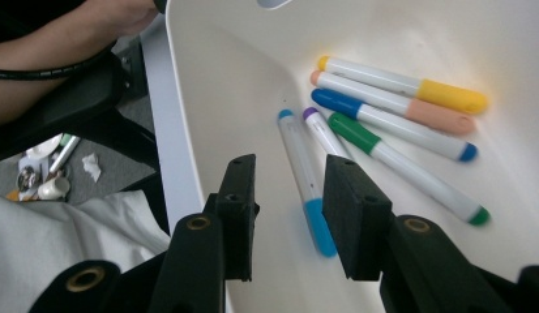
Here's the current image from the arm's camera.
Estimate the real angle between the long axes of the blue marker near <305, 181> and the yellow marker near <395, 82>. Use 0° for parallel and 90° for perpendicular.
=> 47 degrees.
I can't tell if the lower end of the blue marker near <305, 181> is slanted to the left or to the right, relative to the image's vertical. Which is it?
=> To the right.
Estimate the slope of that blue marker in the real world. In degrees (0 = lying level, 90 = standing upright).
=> 6 degrees.
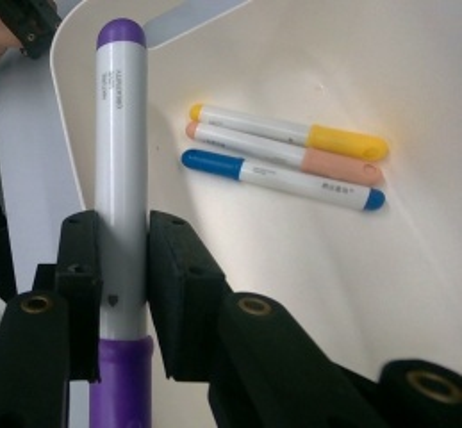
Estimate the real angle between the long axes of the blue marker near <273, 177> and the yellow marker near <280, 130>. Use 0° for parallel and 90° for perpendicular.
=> 2 degrees.
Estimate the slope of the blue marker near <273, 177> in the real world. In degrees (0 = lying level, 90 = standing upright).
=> 2 degrees.
